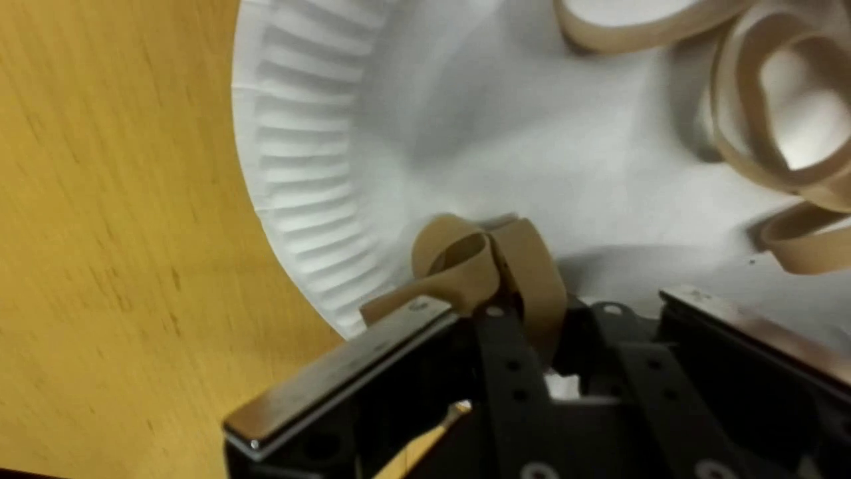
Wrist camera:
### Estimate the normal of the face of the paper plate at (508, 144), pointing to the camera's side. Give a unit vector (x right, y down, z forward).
x=-0.11, y=0.60, z=-0.79

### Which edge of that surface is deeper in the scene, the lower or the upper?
Lower.

